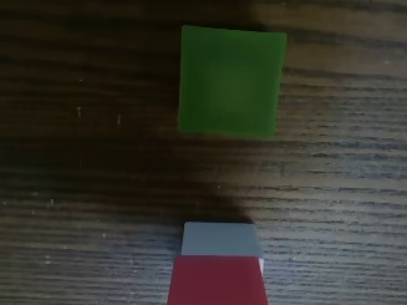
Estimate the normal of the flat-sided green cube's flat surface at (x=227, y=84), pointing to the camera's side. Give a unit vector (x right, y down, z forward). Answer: x=-0.02, y=0.21, z=-0.98
